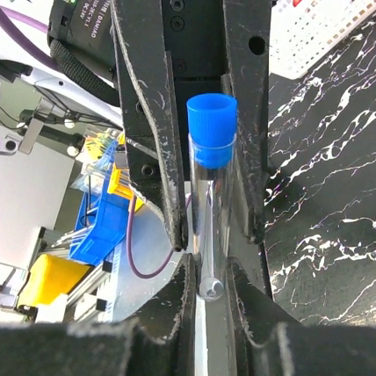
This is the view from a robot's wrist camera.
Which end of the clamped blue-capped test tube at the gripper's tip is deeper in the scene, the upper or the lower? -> Lower.
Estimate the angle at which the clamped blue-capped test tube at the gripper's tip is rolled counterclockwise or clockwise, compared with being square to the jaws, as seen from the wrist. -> 2° clockwise.
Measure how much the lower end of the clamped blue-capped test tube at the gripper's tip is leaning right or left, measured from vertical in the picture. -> 1° left.
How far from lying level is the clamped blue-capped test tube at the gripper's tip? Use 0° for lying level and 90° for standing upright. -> 37°.
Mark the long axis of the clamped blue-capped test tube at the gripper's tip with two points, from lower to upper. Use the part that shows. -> (209, 300) and (213, 93)
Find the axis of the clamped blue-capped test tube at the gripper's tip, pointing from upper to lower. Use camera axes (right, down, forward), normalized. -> x=0.02, y=0.83, z=0.56
